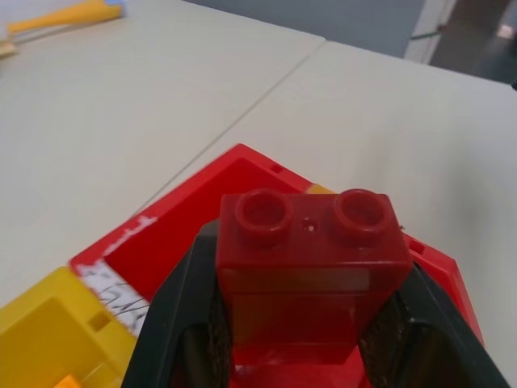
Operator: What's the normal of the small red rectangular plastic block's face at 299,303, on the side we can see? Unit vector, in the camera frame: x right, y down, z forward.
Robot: [0.01, 0.61, -0.79]
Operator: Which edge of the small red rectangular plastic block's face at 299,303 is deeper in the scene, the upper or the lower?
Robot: The lower edge
